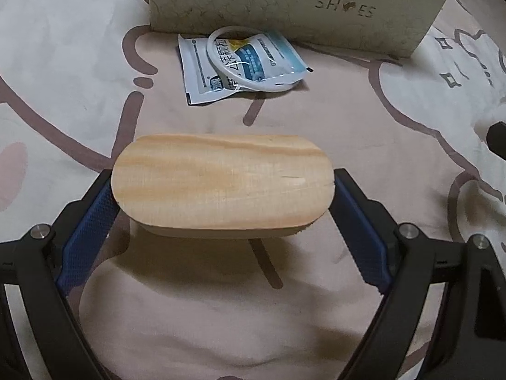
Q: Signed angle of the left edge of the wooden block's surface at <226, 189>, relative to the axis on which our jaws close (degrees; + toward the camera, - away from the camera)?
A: -1
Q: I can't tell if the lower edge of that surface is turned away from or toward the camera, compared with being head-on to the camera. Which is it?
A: Toward.
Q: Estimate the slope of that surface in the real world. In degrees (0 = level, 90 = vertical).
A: 10°.
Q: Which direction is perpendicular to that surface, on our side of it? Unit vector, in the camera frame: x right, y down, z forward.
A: [0.09, -0.30, -0.95]
